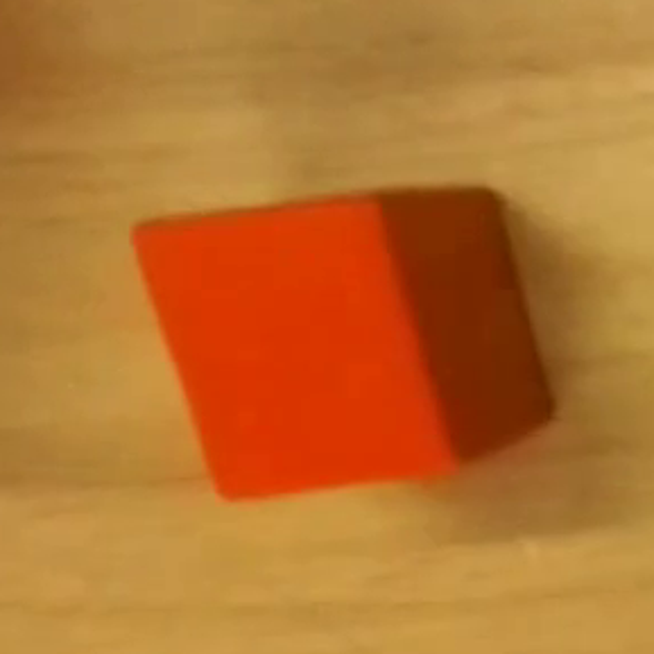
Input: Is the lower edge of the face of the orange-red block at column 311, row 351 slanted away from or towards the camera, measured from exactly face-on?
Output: Away.
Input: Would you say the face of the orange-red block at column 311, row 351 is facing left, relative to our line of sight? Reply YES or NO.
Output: YES
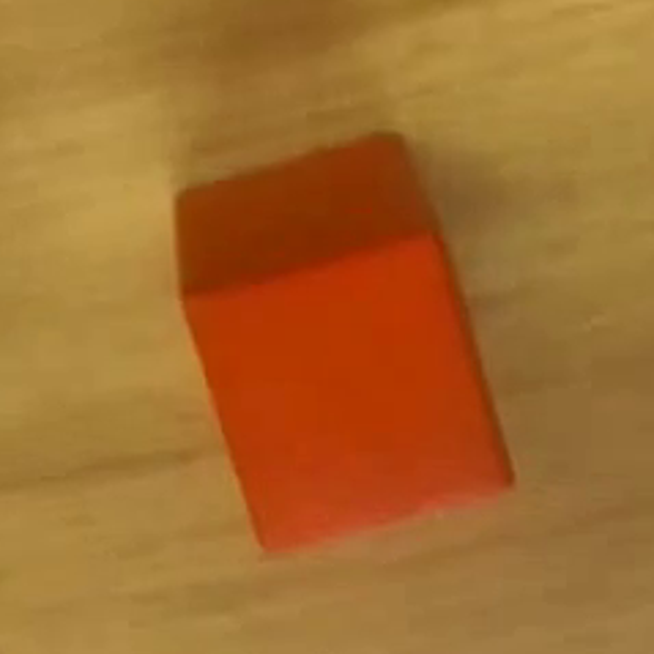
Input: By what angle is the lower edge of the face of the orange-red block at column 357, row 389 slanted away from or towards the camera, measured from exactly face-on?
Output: Away by 27°.
